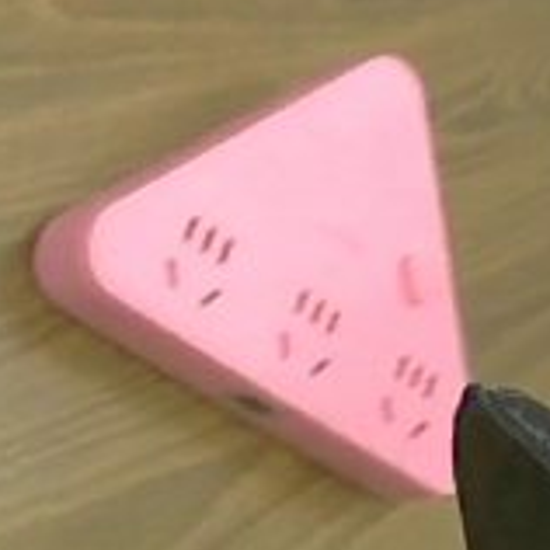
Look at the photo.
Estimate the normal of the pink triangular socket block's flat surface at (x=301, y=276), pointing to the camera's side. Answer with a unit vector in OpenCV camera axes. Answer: [0.62, -0.11, -0.78]
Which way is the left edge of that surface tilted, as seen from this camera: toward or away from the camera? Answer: Toward.
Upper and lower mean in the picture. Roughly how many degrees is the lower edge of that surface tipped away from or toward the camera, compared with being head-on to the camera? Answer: Toward by 8°.
